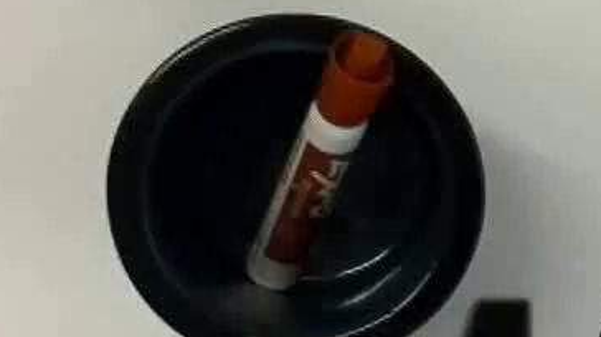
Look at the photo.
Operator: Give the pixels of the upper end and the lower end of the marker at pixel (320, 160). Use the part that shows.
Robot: (374, 35) and (264, 287)
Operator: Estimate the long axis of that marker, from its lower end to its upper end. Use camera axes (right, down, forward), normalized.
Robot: x=0.24, y=-0.59, z=-0.77
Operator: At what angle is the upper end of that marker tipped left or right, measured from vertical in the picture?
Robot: 24° right
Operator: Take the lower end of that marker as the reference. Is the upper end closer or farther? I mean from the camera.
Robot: Closer
